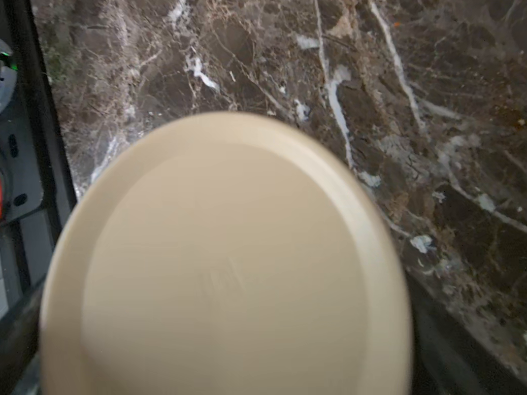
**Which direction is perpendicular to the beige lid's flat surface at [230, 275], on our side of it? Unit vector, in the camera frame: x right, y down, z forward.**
x=-0.01, y=-0.24, z=-0.97

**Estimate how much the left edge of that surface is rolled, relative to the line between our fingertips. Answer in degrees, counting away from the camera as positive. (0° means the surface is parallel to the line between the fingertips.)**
6

